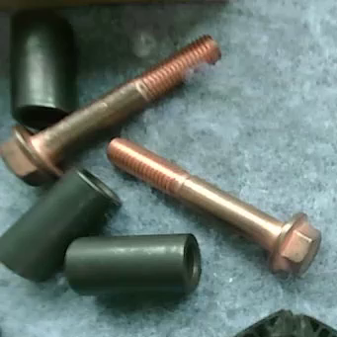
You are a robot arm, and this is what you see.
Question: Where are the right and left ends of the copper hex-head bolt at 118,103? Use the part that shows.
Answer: 216,43 and 10,170

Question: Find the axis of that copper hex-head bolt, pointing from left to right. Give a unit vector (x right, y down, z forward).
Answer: x=0.81, y=-0.58, z=0.03

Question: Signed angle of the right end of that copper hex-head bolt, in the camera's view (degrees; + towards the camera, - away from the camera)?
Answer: -2

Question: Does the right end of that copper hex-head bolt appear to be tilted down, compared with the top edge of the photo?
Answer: no

